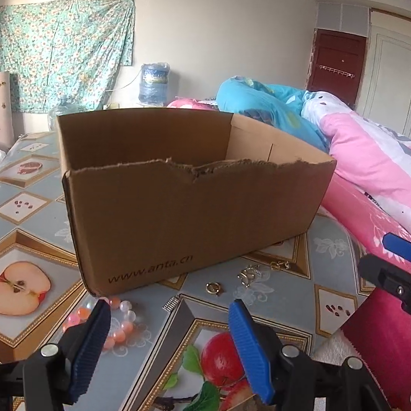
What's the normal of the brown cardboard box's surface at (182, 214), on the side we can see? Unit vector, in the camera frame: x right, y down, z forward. [0.53, 0.53, -0.66]
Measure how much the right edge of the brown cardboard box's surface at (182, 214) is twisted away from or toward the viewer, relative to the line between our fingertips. 25° away from the viewer
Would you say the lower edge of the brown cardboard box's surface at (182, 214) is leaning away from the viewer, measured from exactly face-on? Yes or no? yes
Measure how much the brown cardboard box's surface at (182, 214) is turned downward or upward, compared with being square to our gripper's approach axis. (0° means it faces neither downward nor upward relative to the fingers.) 30° downward
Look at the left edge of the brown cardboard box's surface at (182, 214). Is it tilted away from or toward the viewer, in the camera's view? toward the viewer
